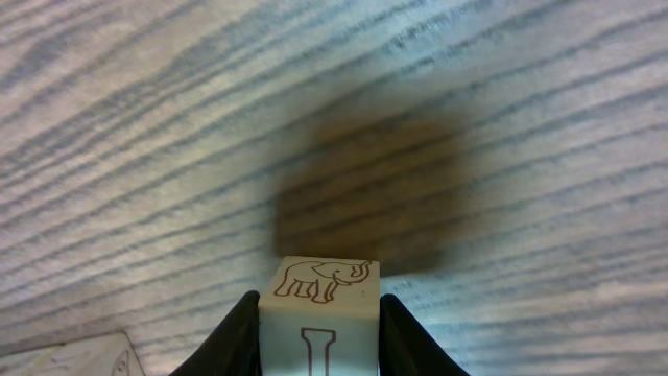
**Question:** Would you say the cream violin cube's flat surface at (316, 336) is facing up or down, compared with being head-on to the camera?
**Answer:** Down

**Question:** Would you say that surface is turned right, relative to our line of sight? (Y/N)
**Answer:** N

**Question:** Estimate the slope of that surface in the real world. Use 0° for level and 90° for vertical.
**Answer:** 5 degrees

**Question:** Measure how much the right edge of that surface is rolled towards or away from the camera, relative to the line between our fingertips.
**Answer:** Towards by 6 degrees

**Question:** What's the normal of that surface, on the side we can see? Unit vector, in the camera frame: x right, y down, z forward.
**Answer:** x=-0.10, y=0.15, z=-0.98

